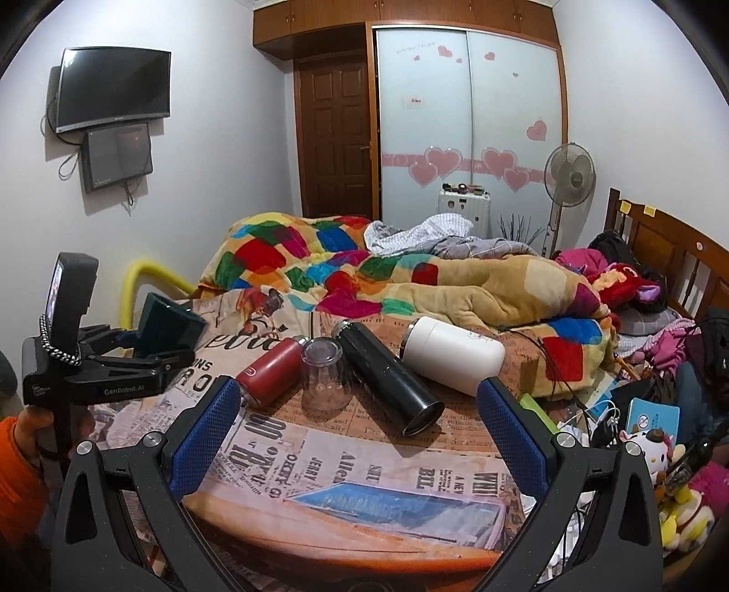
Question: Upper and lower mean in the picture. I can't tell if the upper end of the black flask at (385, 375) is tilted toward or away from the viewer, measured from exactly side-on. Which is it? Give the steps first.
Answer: Ends: upper (339, 324); lower (432, 426)
Axis, lower to upper (right, down, forward): [-0.52, -0.43, 0.74]
Result: away

